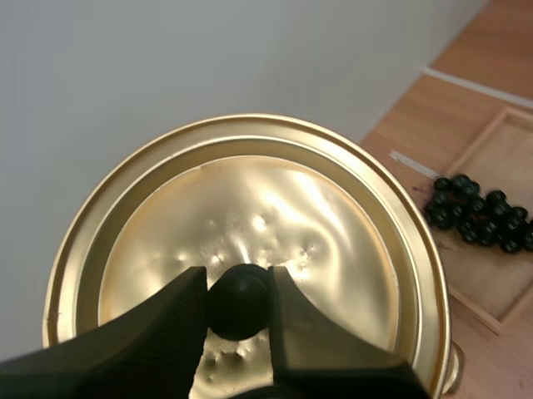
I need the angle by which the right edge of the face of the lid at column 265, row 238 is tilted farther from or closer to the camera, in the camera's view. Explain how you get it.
Normal (right, down, forward): [-0.08, -0.16, -0.98]
Result: Closer by 5°.
